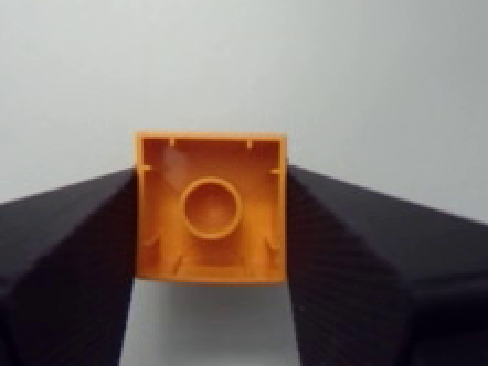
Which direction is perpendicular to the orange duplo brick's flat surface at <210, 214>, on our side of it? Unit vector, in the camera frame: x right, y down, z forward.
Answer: (0.08, 0.05, -1.00)
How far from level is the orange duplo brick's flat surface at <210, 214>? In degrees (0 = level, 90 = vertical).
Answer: 2 degrees.
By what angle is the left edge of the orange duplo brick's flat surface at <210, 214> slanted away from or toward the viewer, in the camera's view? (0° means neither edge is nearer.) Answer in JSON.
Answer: {"direction": "toward", "degrees": 1}
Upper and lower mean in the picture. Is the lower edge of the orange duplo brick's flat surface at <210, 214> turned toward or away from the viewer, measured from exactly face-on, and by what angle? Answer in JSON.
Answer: {"direction": "away", "degrees": 7}
